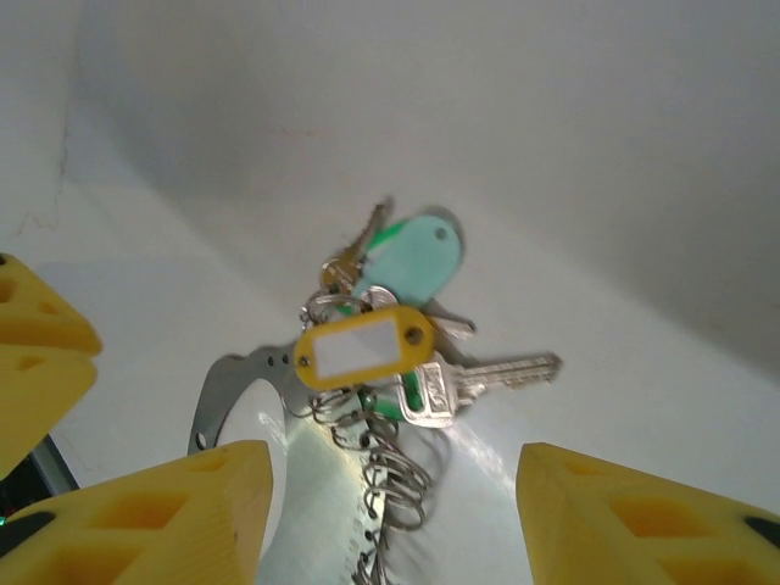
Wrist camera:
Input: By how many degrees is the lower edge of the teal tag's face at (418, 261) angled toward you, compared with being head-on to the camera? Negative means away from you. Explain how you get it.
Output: Normal (right, down, forward): x=-0.57, y=0.10, z=-0.81
Result: -3
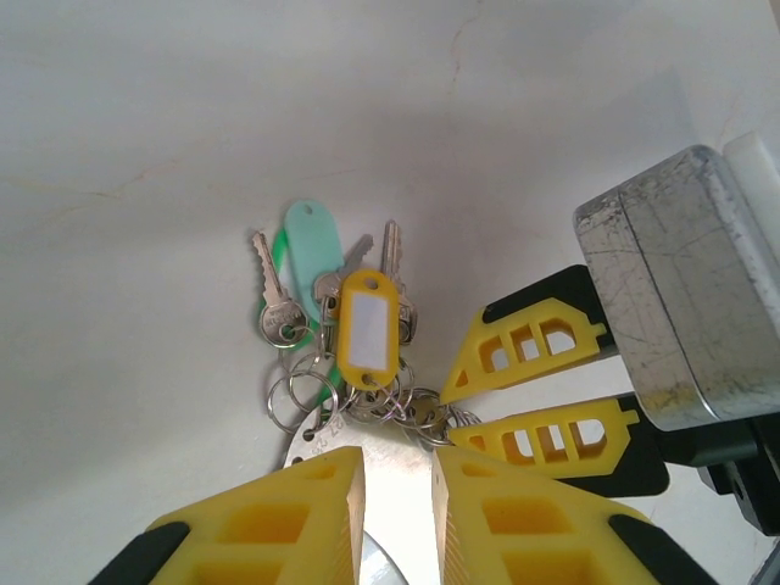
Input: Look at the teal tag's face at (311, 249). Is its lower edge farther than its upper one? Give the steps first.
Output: Normal (right, down, forward): x=0.50, y=-0.18, z=-0.85
Result: No.
